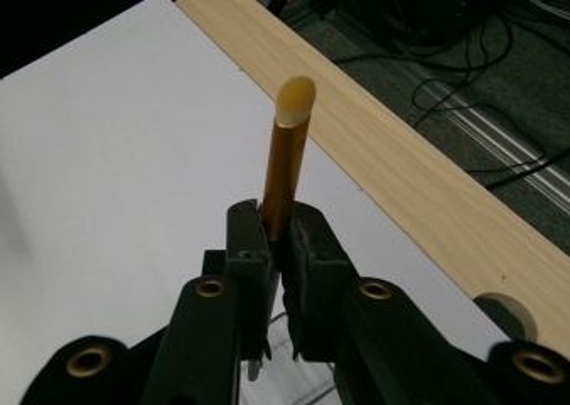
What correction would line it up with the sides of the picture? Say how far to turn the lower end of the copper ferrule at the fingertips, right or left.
Turn it 9 degrees right
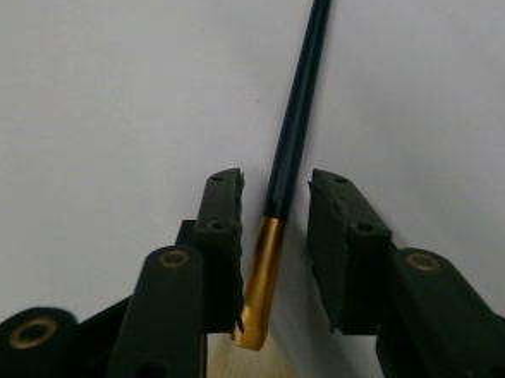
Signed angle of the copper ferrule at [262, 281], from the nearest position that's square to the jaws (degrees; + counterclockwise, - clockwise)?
-14
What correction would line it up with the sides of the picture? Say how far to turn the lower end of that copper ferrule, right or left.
Turn it 10 degrees right
